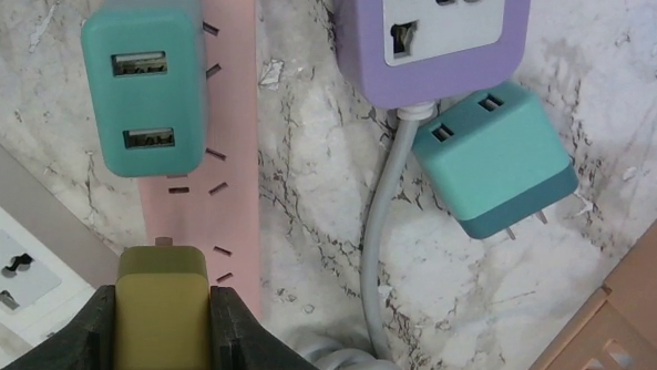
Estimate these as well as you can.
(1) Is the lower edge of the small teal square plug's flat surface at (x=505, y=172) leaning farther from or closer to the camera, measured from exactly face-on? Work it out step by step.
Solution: Normal (right, down, forward): [0.18, 0.43, -0.88]
Result: Farther from the camera.
